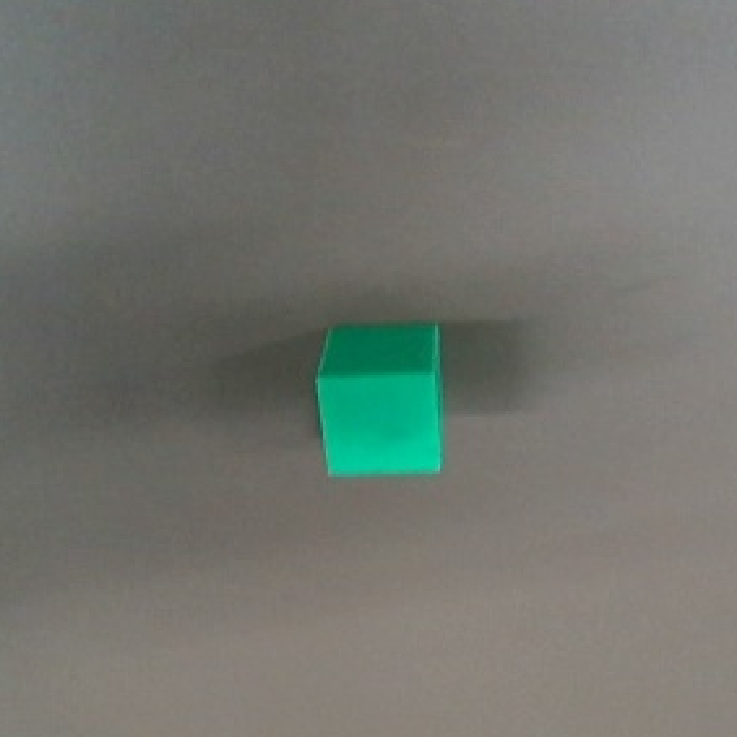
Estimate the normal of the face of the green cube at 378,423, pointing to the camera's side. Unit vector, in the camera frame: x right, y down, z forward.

(-0.13, 0.44, -0.89)

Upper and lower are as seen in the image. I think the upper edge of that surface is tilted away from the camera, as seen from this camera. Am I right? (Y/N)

N

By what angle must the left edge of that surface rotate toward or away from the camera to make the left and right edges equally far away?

Turn it 8° toward the camera.

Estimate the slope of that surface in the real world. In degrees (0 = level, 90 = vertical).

2°.

